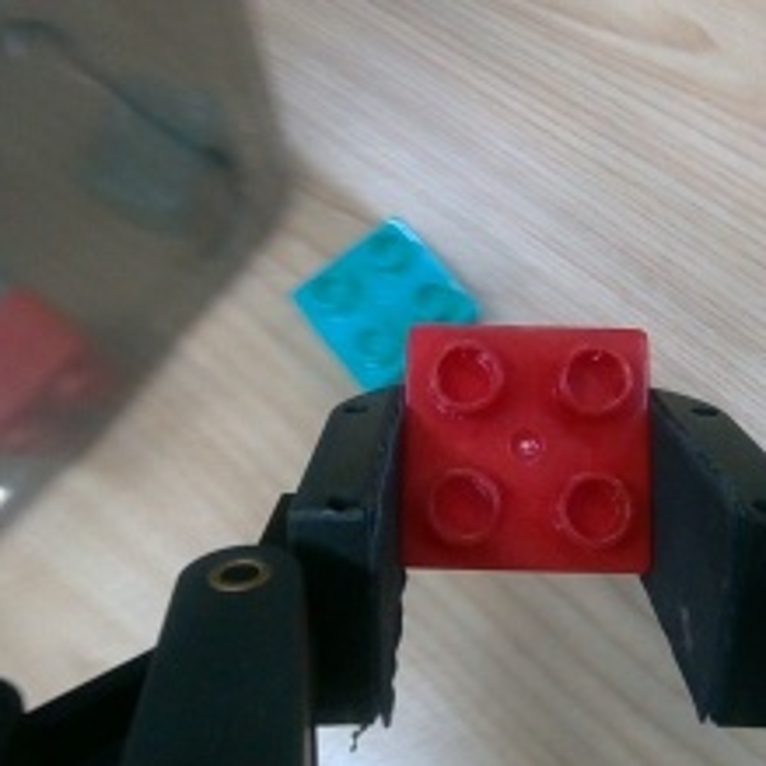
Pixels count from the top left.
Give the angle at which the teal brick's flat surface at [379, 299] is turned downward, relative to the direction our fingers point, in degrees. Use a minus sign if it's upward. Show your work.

Normal (right, down, forward): x=-0.10, y=-0.25, z=-0.96
Fingers: x=0.07, y=-0.26, z=0.96
Result: -30

